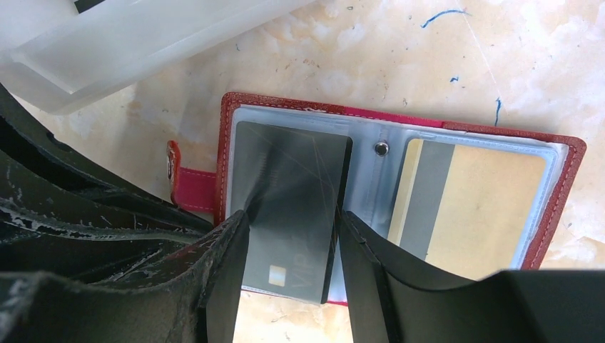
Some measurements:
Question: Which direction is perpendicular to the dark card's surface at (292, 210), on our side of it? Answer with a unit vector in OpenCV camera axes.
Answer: (-0.11, 0.19, -0.98)

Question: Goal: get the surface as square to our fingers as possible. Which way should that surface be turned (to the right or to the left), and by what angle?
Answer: turn it right by 9 deg

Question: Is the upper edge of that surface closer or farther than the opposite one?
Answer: closer

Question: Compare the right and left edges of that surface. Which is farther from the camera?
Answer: left

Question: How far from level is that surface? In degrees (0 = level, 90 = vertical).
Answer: 2 deg

